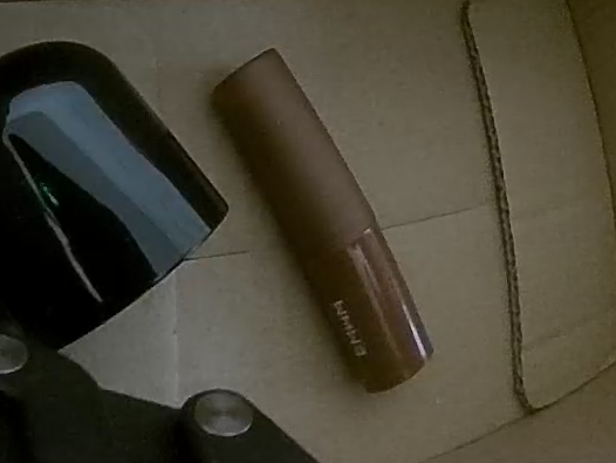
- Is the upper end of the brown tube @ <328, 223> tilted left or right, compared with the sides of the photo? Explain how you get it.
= Ends: upper <242, 66>; lower <399, 384>
Result: left
